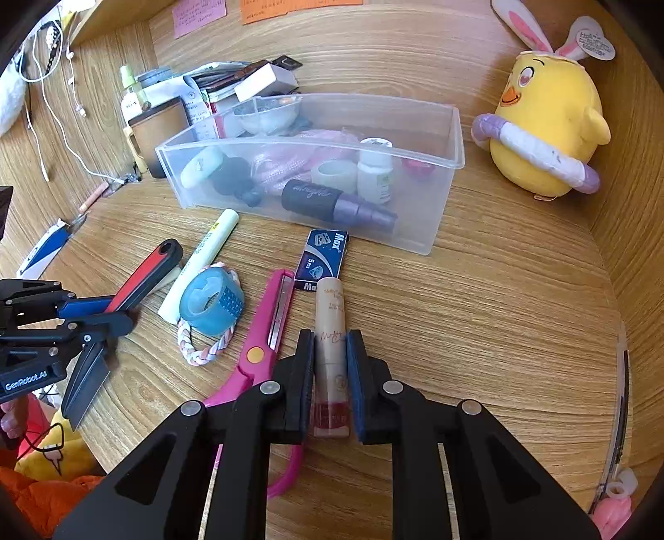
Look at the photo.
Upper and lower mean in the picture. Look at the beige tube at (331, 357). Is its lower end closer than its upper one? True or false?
True

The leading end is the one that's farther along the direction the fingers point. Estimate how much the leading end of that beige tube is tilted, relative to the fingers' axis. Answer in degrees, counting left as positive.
-1

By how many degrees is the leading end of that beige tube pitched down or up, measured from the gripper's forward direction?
36 deg up

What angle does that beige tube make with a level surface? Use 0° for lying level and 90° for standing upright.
1 deg

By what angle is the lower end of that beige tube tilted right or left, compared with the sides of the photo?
0 deg

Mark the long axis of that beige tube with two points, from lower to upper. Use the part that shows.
(331, 437) and (331, 277)

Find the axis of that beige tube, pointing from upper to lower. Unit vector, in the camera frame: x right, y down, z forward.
x=0.00, y=0.76, z=-0.65

